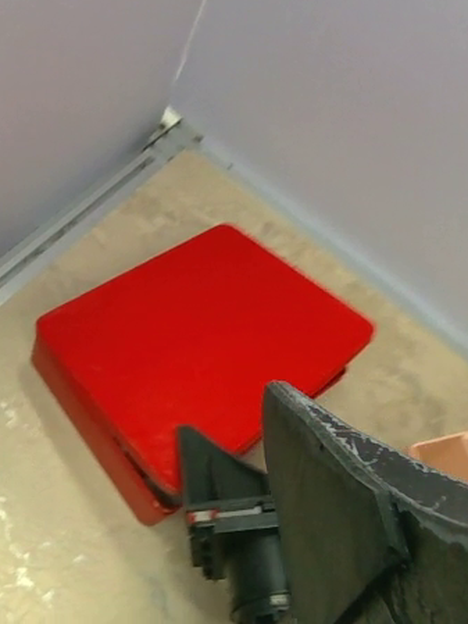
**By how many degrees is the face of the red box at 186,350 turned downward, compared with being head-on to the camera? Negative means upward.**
-35

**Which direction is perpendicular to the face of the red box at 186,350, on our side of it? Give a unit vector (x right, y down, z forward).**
x=0.14, y=-0.62, z=-0.77

